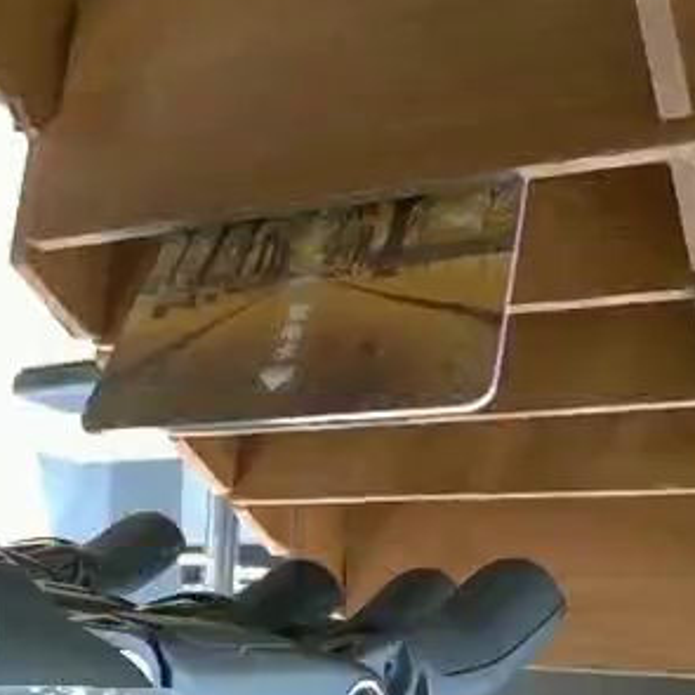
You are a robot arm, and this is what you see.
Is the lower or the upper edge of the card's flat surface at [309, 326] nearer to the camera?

lower

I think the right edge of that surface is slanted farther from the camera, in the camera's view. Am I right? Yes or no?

no

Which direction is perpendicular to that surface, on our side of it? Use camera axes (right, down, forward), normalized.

x=-0.35, y=-0.67, z=-0.65

